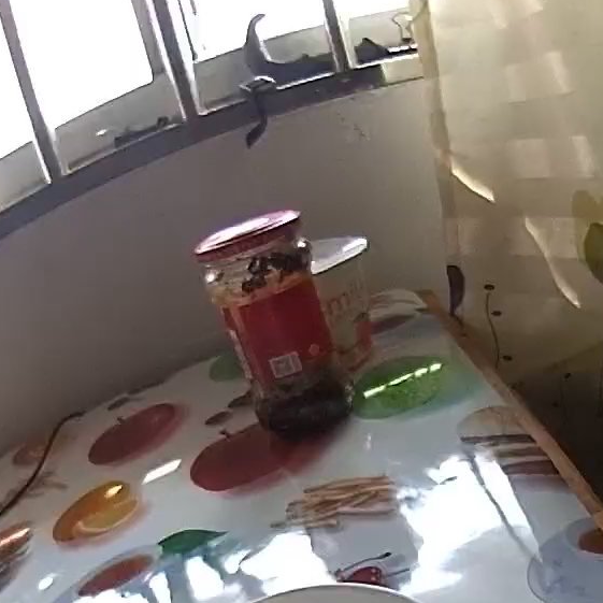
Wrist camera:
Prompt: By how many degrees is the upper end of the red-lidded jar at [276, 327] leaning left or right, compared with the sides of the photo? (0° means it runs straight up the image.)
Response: Left by 19 degrees.

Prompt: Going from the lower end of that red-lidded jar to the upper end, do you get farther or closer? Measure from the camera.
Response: Closer.

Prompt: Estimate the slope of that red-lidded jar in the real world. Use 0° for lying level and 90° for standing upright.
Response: 89 degrees.

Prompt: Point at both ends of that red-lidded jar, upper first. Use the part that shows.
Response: [240, 221] and [315, 434]

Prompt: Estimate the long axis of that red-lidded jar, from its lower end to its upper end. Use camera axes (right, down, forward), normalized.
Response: [-0.31, -0.92, -0.24]

